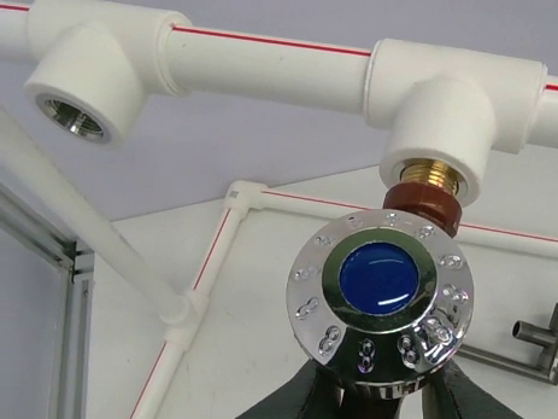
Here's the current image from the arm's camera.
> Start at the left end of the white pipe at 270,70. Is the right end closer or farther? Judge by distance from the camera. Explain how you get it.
Ends: right 366,85; left 165,55
Axis, left to right (right, down, forward): (0.89, 0.17, -0.41)
Result: closer
